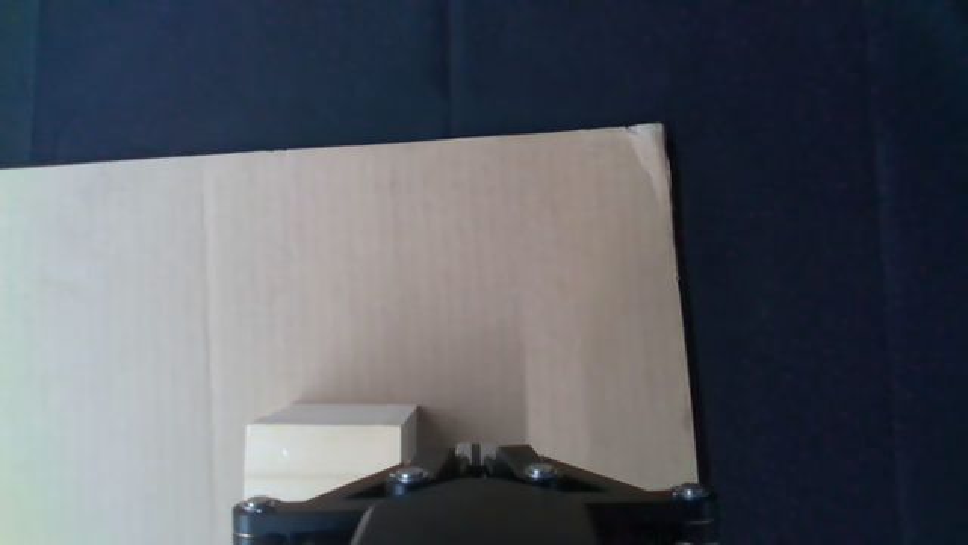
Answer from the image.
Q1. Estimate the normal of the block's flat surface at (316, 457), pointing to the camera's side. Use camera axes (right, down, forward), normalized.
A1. [-0.01, -0.07, -1.00]

